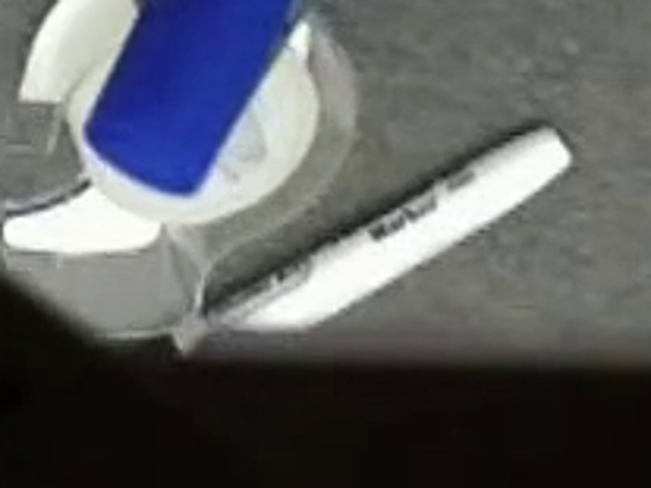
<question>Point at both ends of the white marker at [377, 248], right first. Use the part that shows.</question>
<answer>[567, 145] and [189, 350]</answer>
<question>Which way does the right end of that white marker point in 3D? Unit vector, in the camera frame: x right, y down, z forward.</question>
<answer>x=0.87, y=-0.48, z=-0.07</answer>
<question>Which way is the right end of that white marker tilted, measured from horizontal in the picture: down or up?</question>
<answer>Up</answer>
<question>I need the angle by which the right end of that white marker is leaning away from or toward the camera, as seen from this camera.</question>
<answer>3 degrees toward the camera</answer>
